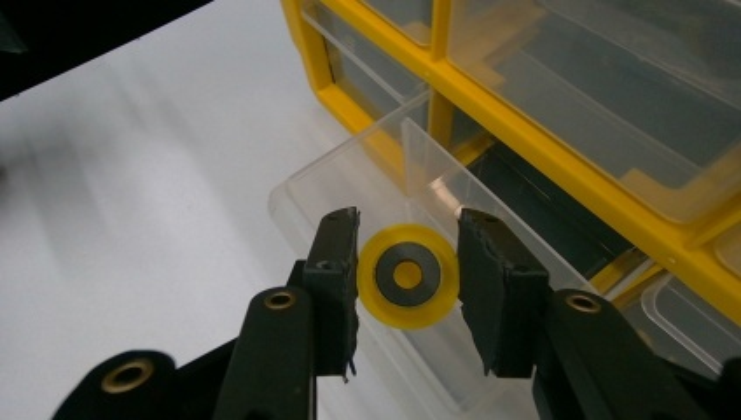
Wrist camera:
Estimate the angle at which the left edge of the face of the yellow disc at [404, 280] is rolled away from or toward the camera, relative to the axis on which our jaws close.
toward the camera by 3°

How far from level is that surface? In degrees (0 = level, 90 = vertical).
14°

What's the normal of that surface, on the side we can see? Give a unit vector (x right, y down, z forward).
x=0.06, y=-0.31, z=-0.95

